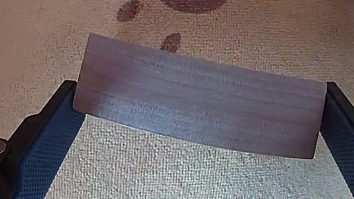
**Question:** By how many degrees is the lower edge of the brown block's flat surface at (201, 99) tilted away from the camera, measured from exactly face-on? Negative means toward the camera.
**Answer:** 3

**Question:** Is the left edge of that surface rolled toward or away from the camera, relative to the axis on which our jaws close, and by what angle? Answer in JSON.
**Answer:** {"direction": "away", "degrees": 1}

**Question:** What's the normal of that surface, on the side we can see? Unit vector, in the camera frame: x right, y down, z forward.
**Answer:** x=-0.07, y=0.06, z=-1.00

